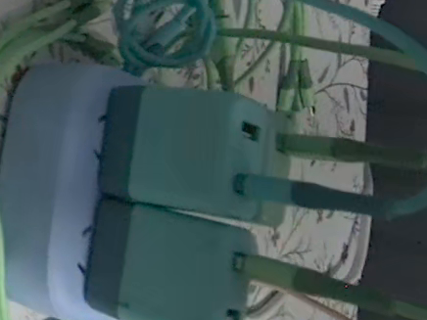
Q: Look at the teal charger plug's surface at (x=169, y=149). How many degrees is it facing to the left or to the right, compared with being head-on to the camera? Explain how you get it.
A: Normal (right, down, forward): [-0.36, -0.22, -0.91]
Result: 24 degrees to the left
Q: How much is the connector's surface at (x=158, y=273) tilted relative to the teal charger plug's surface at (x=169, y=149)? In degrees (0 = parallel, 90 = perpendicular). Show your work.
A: Normal (right, down, forward): [-0.33, -0.15, -0.93]
Other normal: [-0.36, -0.22, -0.91]
Result: 5 degrees
